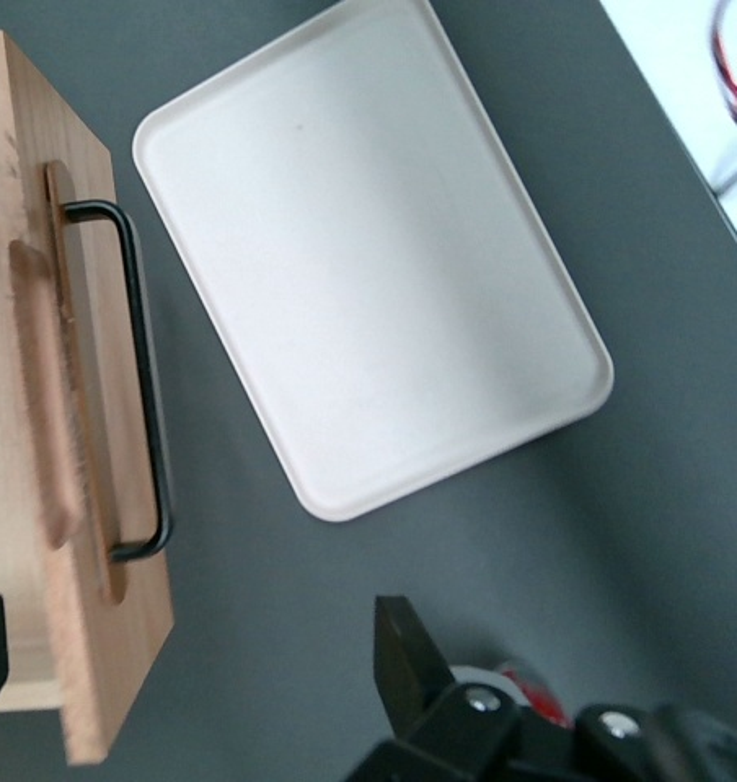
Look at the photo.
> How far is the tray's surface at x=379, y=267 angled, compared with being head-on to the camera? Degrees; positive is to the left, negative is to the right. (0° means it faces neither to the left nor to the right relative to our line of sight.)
-6
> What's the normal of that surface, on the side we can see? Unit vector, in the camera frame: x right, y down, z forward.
x=0.09, y=0.03, z=-1.00
